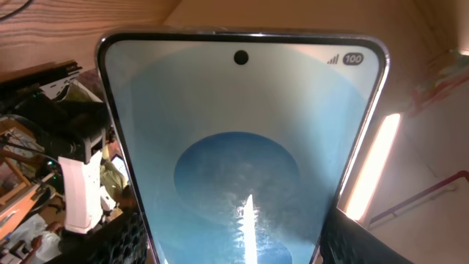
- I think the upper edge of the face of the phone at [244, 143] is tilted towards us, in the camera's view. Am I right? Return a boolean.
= True
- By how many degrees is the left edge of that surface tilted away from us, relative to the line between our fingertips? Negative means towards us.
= 1
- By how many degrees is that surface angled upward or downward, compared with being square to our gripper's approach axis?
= Downward by 4 degrees
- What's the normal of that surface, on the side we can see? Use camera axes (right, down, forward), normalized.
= (-0.02, 0.50, -0.86)
